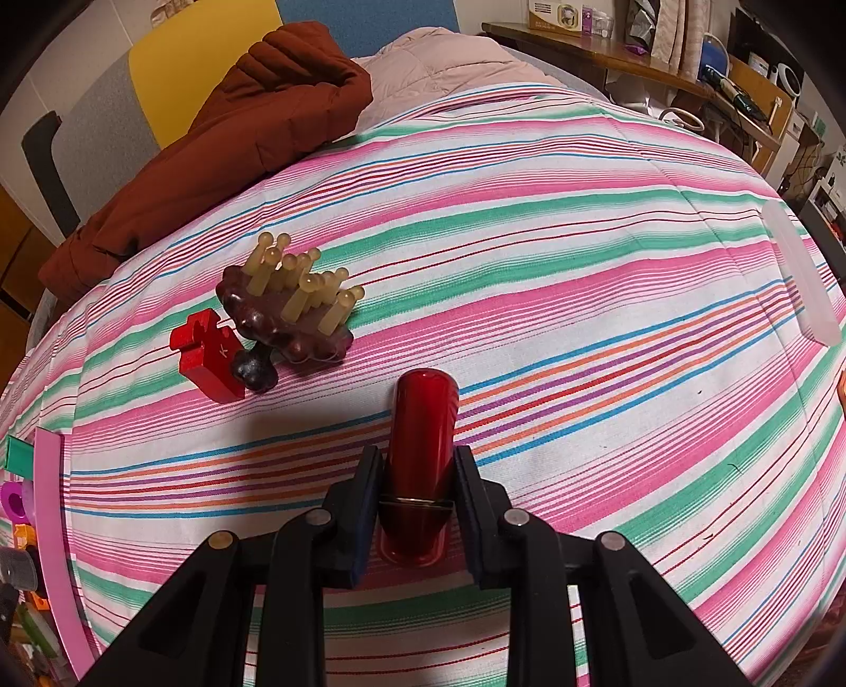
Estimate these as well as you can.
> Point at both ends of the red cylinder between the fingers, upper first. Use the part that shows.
(x=426, y=368) and (x=408, y=566)
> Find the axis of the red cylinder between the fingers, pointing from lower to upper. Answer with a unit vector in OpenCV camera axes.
(0.08, -0.90, 0.44)
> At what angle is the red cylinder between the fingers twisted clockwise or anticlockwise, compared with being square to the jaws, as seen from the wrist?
Clockwise by 6 deg
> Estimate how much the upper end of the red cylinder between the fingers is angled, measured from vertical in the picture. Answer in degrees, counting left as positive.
-5
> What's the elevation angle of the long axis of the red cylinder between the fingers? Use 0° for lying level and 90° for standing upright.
0 deg
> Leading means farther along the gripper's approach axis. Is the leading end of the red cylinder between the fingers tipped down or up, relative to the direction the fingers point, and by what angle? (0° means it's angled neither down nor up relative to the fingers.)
Up by 54 deg
